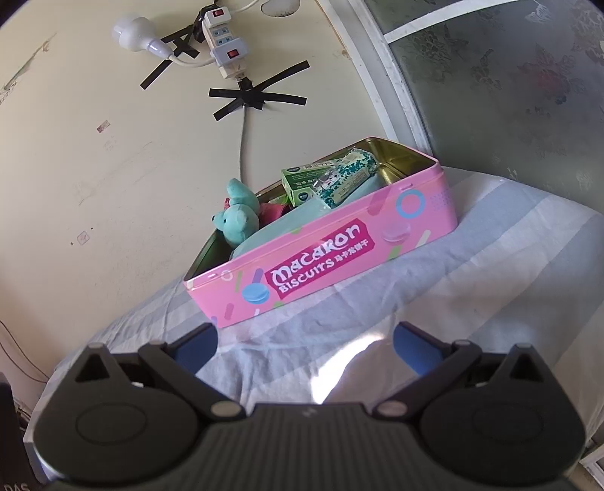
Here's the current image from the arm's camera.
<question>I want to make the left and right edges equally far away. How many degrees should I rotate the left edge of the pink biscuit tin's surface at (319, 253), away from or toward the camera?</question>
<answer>Turn it away from the camera by 3 degrees</answer>
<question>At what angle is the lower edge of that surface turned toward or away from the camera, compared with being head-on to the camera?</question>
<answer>Away from the camera by 28 degrees</answer>
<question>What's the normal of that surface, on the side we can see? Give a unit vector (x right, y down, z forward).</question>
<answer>[-0.01, 0.44, -0.90]</answer>
